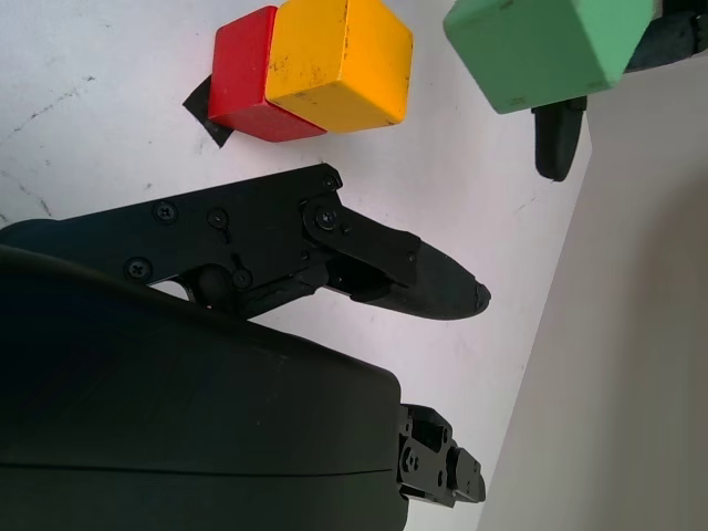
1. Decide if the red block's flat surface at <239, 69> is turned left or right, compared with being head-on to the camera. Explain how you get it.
Normal (right, down, forward): (-0.64, -0.05, -0.77)
Result: Left
